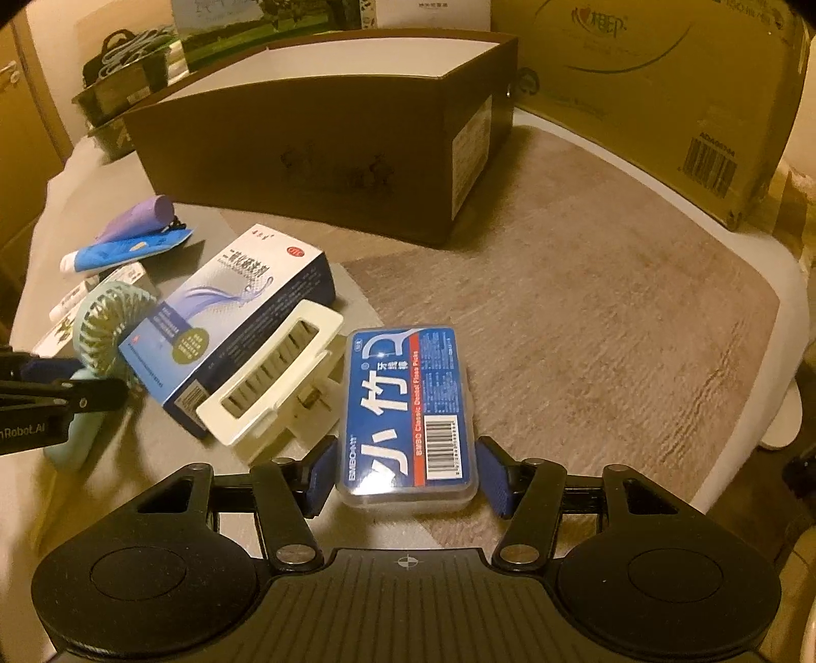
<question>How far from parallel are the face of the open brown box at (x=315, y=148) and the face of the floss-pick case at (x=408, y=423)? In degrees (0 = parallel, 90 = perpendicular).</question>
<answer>88°</answer>
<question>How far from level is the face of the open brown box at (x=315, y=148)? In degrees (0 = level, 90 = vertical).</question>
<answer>89°</answer>
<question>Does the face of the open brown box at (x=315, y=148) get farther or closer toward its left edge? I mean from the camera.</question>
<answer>Farther</answer>
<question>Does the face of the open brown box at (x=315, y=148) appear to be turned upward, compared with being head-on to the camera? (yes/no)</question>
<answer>No</answer>
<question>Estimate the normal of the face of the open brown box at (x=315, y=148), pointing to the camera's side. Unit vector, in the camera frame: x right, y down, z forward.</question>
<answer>[-0.39, 0.75, -0.53]</answer>
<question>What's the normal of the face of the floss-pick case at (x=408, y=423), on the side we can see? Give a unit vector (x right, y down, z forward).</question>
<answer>[-0.05, -0.62, -0.78]</answer>
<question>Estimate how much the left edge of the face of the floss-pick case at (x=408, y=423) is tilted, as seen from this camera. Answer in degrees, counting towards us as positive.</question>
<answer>-3</answer>
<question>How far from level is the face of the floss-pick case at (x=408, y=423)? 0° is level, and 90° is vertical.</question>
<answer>1°</answer>
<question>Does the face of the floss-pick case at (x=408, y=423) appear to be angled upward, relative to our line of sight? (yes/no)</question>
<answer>Yes</answer>
